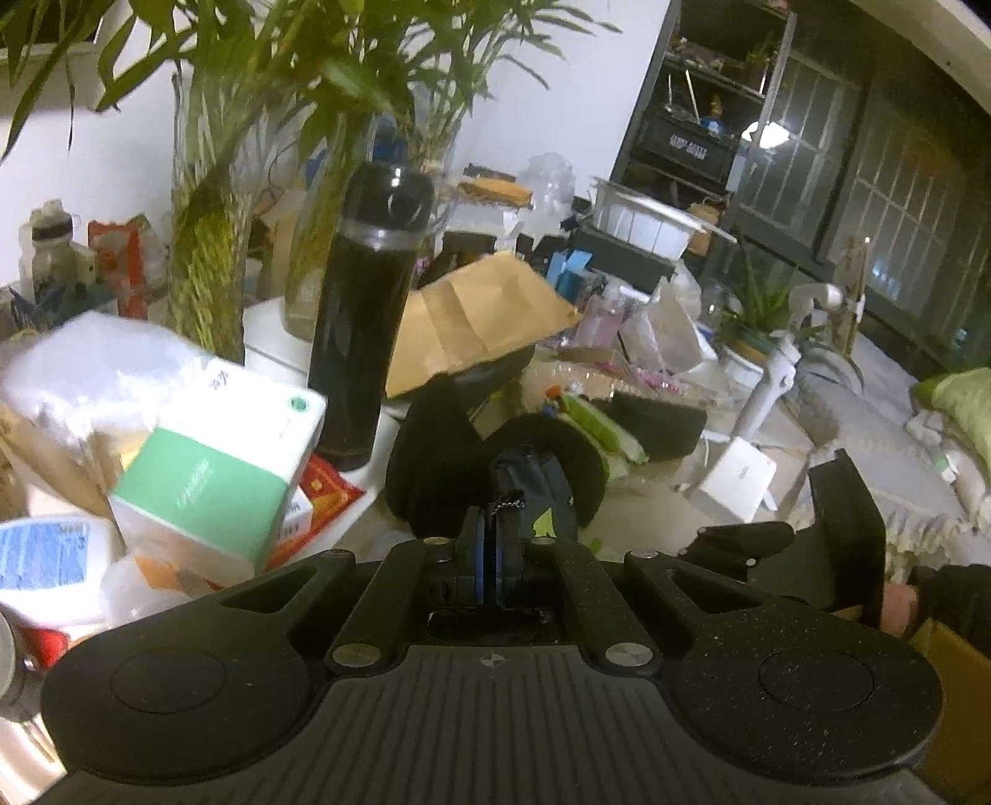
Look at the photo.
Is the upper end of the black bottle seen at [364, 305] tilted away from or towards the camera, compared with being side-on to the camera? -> towards the camera
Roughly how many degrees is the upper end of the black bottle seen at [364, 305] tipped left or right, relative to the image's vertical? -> 10 deg right
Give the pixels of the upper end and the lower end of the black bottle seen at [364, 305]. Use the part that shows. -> [400, 142] and [340, 471]
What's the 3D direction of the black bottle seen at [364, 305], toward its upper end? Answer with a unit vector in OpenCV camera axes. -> [0.28, -0.84, -0.46]
